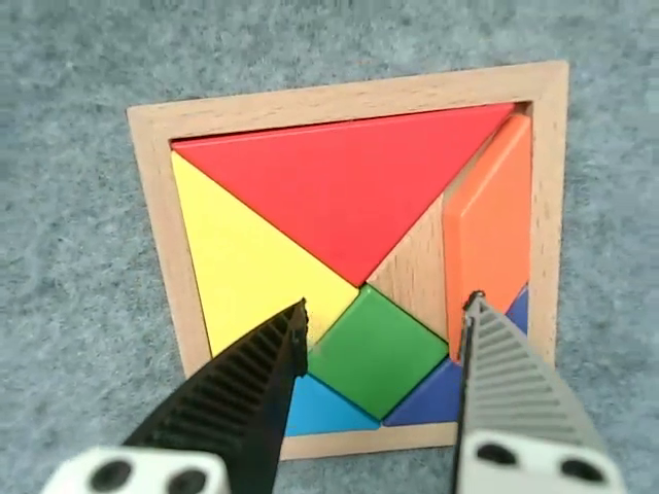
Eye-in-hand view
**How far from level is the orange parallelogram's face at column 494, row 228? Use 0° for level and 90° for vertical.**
7 degrees

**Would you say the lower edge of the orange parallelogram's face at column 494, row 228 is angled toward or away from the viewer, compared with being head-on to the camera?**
away from the viewer

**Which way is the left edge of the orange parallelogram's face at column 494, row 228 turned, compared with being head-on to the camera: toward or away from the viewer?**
toward the viewer

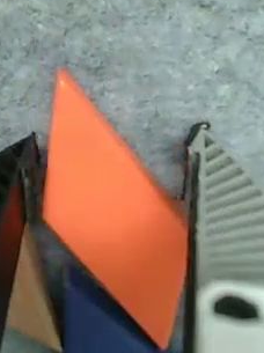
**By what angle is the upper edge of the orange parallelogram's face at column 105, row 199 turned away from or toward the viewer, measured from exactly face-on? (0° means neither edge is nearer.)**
28 degrees toward the viewer

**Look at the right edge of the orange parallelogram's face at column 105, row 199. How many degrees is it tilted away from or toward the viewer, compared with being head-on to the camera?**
0 degrees

